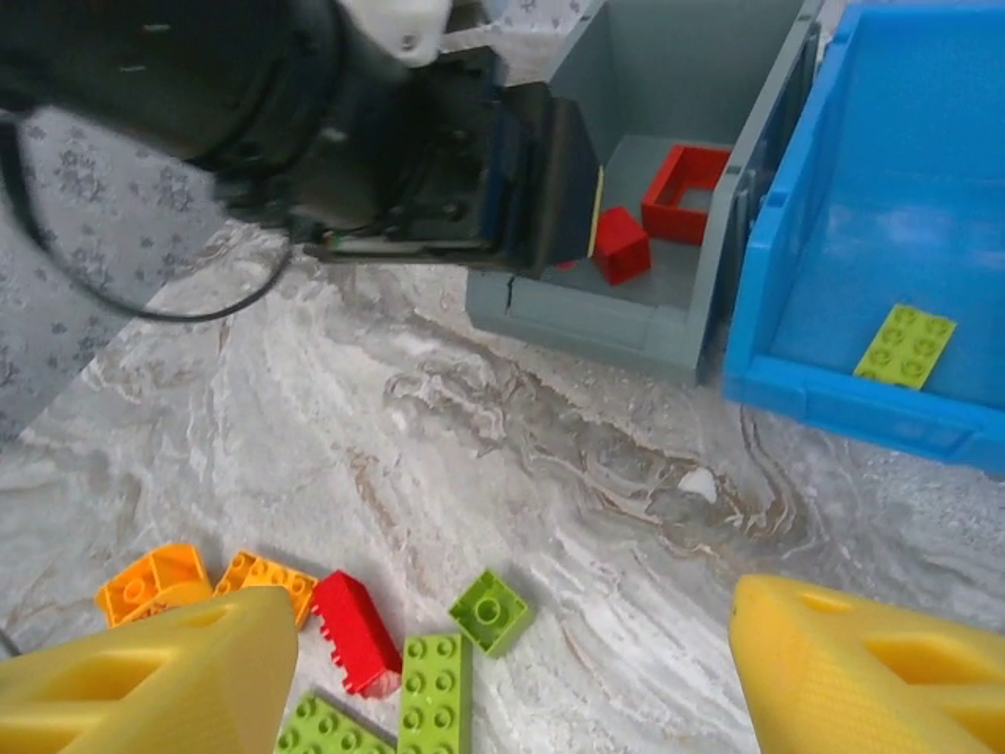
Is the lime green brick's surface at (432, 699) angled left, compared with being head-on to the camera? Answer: Yep
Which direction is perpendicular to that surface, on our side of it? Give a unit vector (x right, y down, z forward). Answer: [-0.26, -0.55, -0.79]
